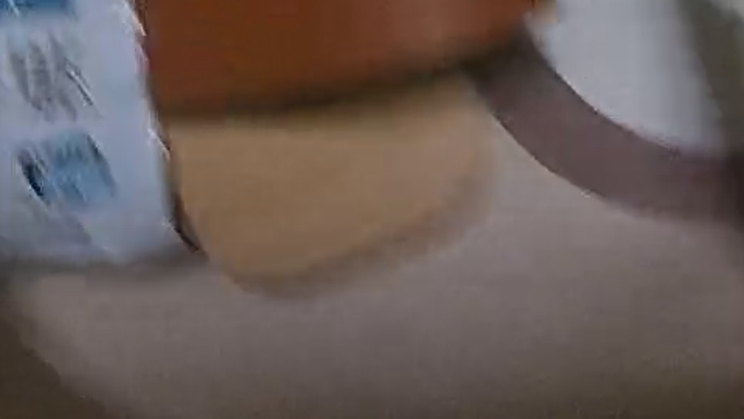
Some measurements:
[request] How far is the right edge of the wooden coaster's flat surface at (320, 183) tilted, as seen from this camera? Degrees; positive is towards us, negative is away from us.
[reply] 3
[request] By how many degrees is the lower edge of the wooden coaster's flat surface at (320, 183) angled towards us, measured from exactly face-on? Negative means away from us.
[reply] -8
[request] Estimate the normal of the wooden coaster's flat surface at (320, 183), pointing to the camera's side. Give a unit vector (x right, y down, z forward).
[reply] [0.00, 0.17, -0.99]
